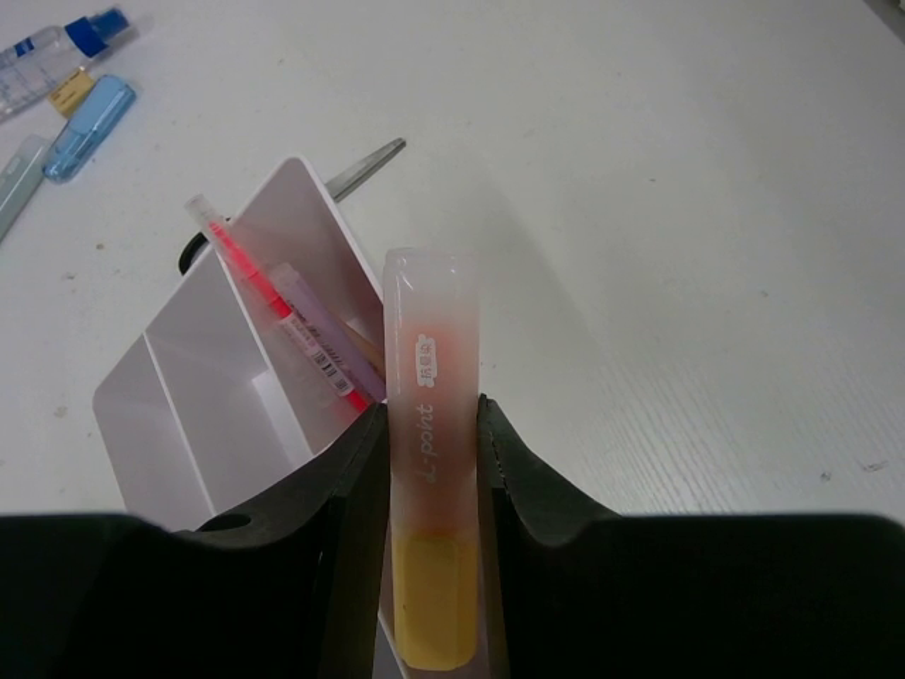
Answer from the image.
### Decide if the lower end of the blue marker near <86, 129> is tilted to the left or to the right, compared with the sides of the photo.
to the left

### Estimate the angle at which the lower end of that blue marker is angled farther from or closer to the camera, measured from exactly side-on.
closer to the camera by 4 degrees

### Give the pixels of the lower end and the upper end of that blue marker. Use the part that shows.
<49, 179> and <123, 80>

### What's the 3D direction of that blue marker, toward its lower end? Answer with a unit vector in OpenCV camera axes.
(-0.52, 0.85, -0.12)

